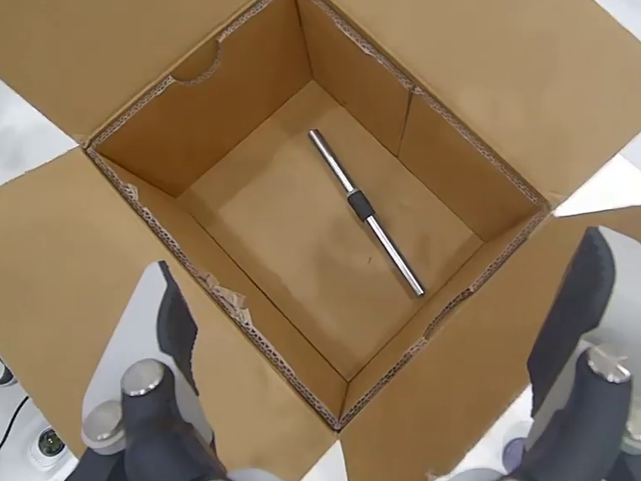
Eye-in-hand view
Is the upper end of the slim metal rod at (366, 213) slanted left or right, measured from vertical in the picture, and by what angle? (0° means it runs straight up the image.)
34° left
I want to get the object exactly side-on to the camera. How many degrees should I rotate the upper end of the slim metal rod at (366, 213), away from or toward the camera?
turn it 11° toward the camera
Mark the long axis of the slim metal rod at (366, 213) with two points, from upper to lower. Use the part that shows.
(310, 130) and (422, 296)
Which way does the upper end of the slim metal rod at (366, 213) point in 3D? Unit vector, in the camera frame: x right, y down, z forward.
(-0.53, -0.83, 0.18)
